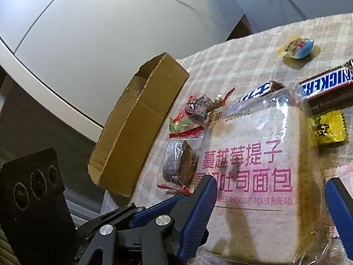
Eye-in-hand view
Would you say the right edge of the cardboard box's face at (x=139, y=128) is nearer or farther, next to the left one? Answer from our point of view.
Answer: farther
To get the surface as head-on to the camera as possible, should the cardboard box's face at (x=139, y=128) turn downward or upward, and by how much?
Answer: turn it up by 4 degrees
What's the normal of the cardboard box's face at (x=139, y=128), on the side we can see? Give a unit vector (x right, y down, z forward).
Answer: (0.54, 0.08, -0.84)
